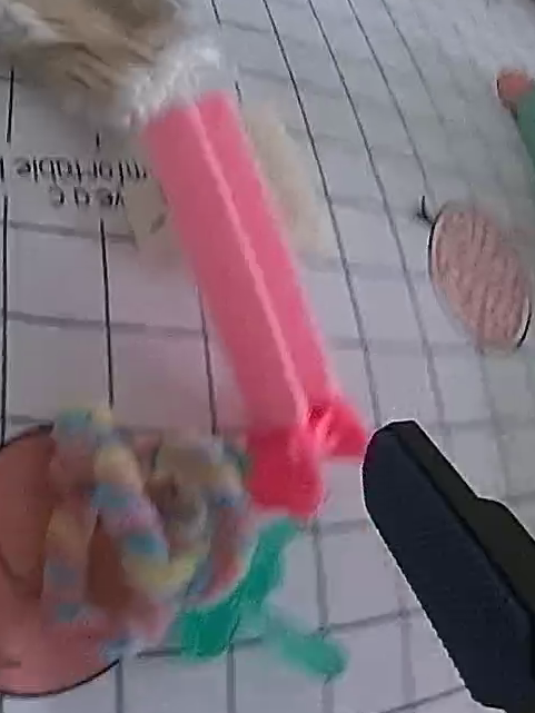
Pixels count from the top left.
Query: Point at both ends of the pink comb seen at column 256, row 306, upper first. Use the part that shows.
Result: column 175, row 105 and column 327, row 510
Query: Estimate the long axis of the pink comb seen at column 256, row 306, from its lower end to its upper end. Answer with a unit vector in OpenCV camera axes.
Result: [-0.34, -0.91, -0.24]
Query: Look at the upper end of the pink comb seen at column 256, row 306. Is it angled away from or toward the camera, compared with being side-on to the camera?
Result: Toward.
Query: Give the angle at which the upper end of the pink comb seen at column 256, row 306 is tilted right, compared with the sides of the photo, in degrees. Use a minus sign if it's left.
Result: -20
